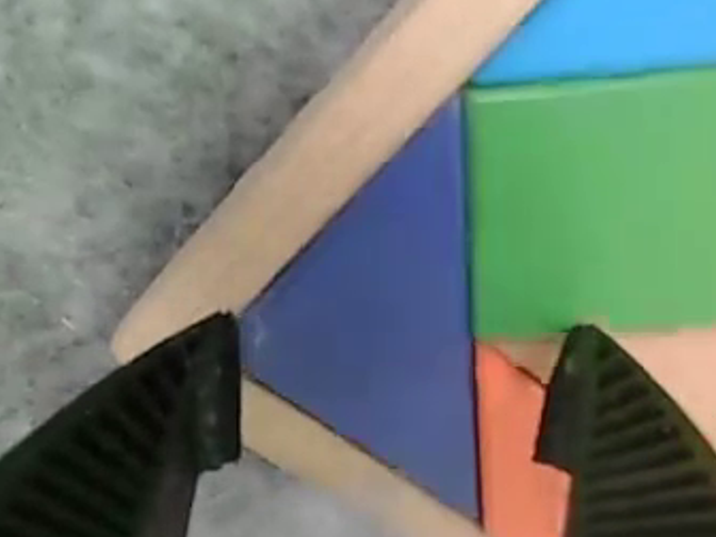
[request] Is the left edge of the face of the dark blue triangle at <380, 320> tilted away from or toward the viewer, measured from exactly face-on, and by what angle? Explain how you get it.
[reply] Normal (right, down, forward): [0.05, 0.54, -0.84]
Result: 5 degrees toward the viewer.
